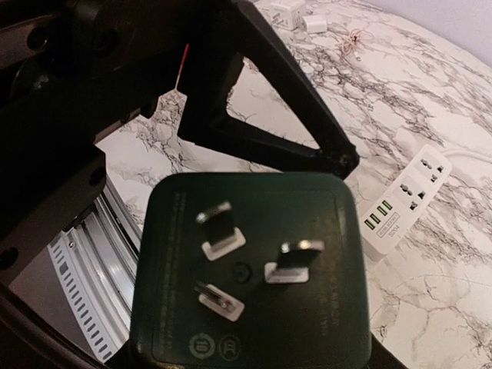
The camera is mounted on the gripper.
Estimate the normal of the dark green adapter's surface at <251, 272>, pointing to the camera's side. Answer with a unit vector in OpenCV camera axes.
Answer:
x=-0.01, y=-0.51, z=-0.86
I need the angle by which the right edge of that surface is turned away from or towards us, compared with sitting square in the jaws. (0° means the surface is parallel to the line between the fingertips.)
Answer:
towards us by 1°
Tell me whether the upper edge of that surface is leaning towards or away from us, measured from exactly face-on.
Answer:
away from us
